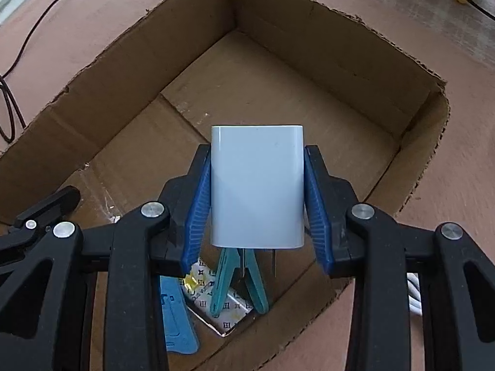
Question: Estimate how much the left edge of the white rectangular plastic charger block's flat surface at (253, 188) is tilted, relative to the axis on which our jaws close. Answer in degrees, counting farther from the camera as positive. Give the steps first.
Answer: Normal (right, down, forward): [-0.10, -0.06, -0.99]
Line between the fingertips: [1.00, 0.01, -0.03]
Result: 4

